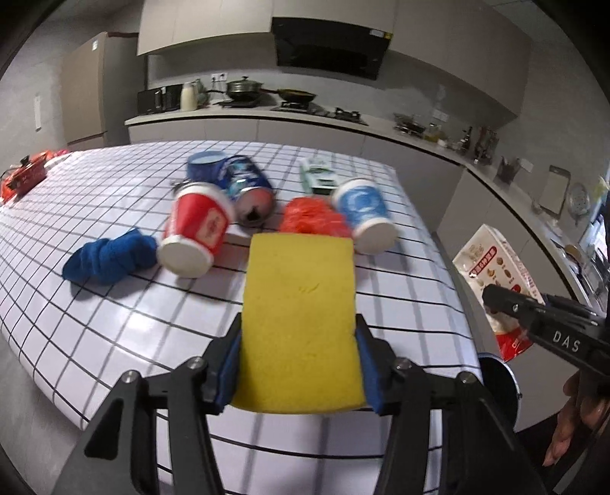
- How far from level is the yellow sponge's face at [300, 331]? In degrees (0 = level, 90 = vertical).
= 12°.
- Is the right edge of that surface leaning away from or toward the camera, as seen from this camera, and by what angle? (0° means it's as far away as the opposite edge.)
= Away from the camera by 5°.
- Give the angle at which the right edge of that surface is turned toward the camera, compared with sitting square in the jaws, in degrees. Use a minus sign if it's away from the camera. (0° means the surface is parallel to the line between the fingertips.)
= -3
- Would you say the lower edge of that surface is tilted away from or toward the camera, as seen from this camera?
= Toward the camera.
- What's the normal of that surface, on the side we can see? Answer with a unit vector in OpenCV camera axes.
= [0.09, -0.62, -0.78]
